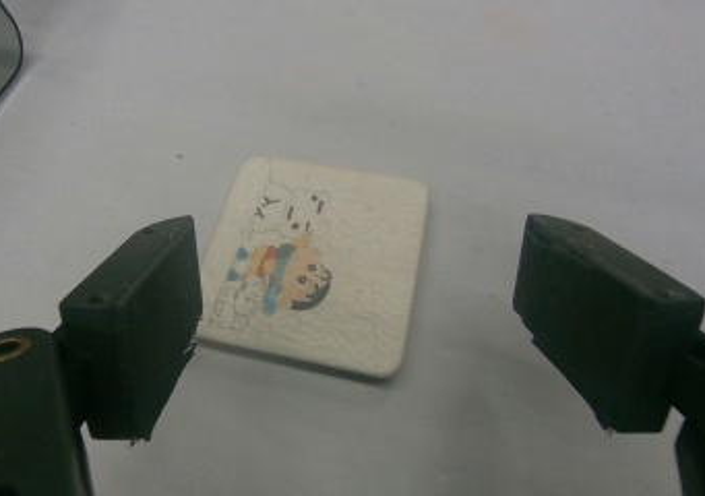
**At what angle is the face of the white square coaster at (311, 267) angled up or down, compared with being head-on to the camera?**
up by 24 deg

